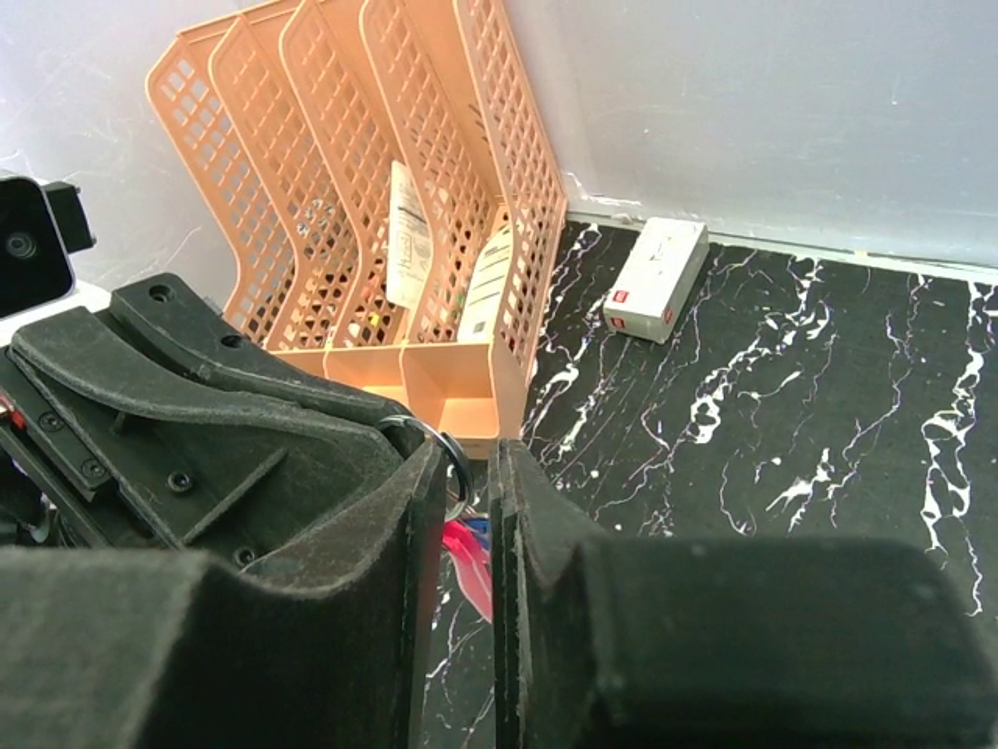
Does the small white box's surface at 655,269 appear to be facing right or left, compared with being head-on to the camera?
left

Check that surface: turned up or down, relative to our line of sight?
up

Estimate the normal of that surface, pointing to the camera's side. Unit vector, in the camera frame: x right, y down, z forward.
x=-0.34, y=-0.53, z=-0.78

